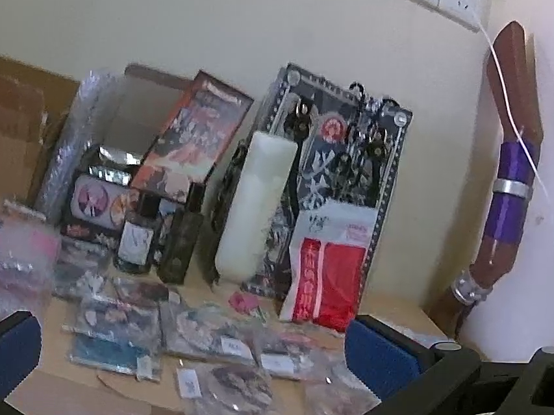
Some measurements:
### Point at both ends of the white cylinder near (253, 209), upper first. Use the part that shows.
(275, 134) and (230, 284)

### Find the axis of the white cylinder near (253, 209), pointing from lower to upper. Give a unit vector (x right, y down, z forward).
[0.29, -0.94, -0.17]

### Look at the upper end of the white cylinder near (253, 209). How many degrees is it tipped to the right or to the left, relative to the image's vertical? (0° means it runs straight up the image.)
Right by 17 degrees

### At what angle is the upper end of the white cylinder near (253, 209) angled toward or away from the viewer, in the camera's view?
Toward by 11 degrees

